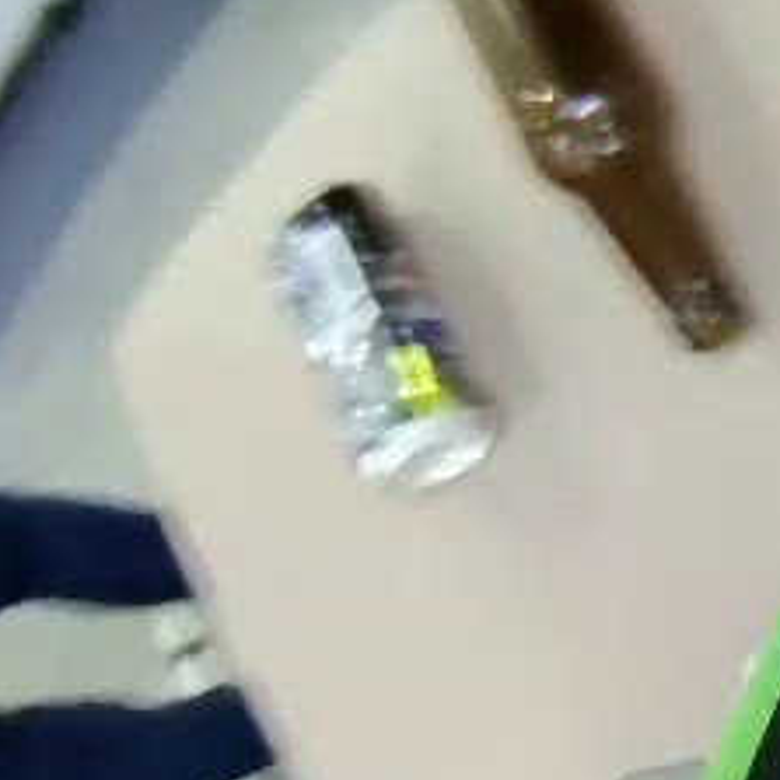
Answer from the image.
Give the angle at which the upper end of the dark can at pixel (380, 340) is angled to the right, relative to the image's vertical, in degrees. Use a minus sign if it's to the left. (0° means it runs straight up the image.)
-24

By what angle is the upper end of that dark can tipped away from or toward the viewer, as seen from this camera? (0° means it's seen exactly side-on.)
27 degrees away

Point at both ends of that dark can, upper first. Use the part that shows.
(318, 195) and (448, 482)

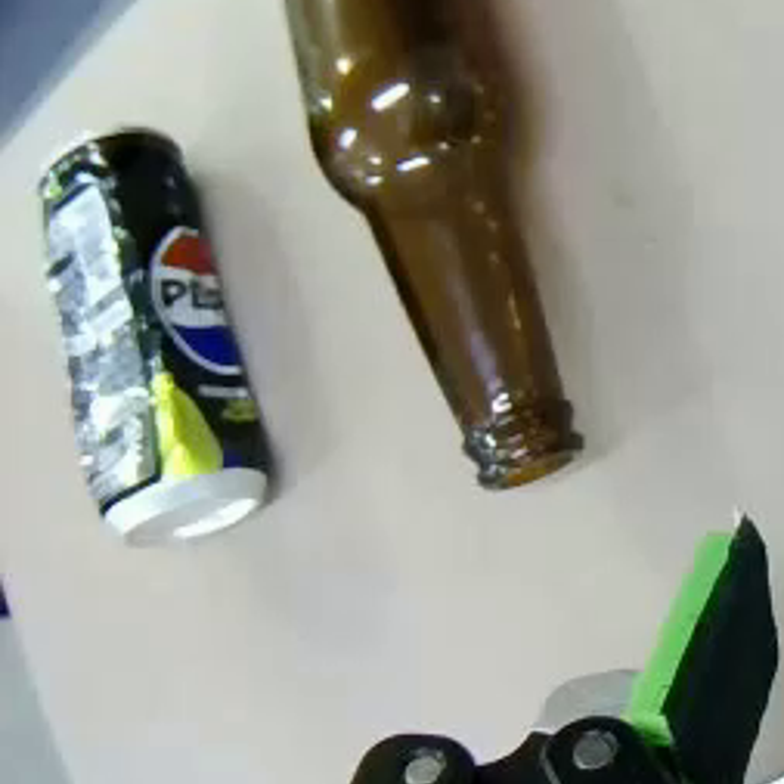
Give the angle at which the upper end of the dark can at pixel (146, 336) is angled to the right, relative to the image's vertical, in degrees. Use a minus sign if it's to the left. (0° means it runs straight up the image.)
-13

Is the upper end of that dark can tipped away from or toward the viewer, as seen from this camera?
away

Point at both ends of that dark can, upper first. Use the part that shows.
(108, 133) and (202, 534)

